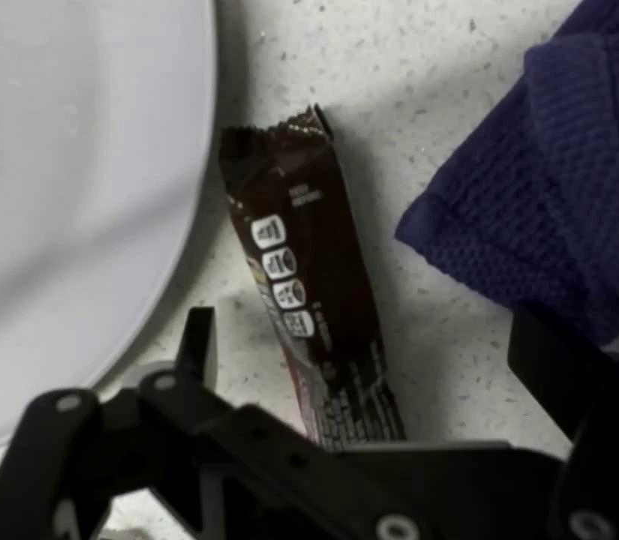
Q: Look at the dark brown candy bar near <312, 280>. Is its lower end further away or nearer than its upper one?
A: further away
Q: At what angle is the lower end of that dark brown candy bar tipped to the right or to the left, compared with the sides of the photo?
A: right by 16°
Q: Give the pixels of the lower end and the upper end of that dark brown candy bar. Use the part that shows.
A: <360, 449> and <266, 117>
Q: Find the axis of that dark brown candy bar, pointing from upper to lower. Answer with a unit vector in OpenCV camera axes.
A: (0.26, 0.93, 0.25)
